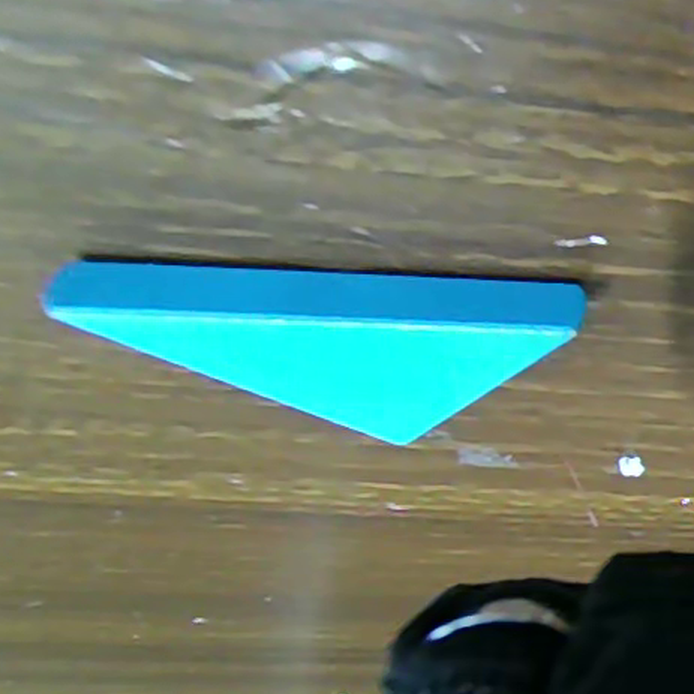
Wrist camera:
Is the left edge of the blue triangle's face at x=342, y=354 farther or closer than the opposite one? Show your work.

Normal (right, down, forward): x=-0.23, y=0.80, z=-0.55
Result: Farther.

